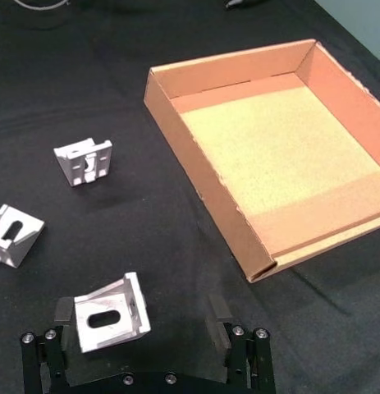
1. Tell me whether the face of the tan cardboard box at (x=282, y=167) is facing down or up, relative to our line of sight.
up
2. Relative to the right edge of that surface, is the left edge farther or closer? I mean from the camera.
closer
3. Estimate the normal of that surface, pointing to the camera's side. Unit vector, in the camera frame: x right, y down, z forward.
(0.30, -0.50, -0.81)
